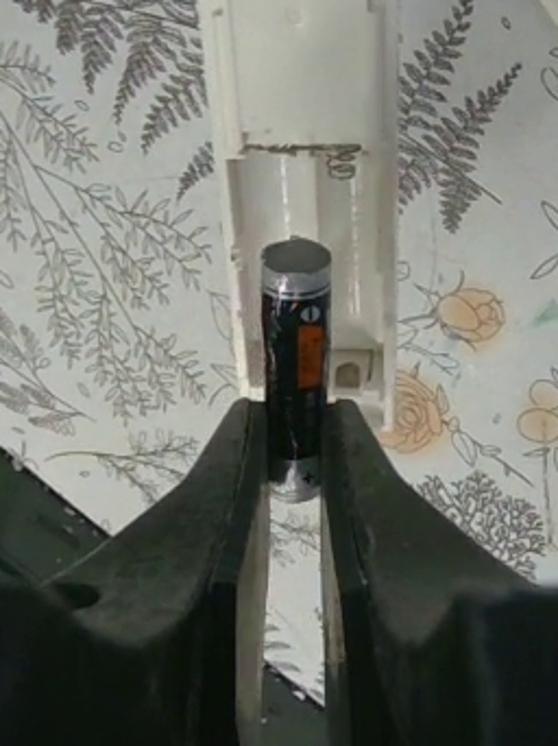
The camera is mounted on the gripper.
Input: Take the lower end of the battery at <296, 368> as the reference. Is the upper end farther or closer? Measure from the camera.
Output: Closer
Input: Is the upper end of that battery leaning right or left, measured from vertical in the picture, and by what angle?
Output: Right by 2°
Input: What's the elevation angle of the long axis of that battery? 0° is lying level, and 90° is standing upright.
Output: 8°
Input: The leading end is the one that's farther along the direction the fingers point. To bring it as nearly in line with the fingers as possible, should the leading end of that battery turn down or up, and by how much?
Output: Turn it down by 68°
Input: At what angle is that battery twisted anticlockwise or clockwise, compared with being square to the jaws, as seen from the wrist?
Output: Clockwise by 2°
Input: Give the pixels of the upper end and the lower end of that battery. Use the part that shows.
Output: <299, 238> and <292, 500>
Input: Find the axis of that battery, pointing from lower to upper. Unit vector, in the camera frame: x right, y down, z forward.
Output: x=0.01, y=-0.84, z=-0.54
